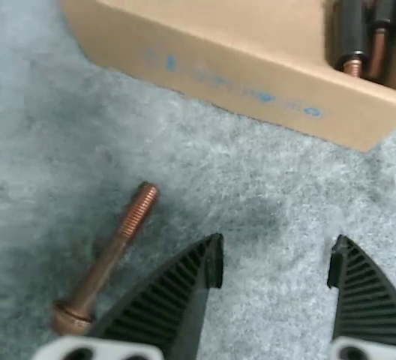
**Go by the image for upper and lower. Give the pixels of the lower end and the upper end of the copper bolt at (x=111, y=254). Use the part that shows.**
(x=62, y=335) and (x=154, y=185)

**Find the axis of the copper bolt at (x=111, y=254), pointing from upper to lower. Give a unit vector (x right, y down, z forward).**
(-0.48, 0.84, -0.24)

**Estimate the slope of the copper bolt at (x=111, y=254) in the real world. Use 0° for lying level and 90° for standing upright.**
2°.

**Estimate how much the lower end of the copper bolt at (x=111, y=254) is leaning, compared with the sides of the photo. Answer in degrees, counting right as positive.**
-32

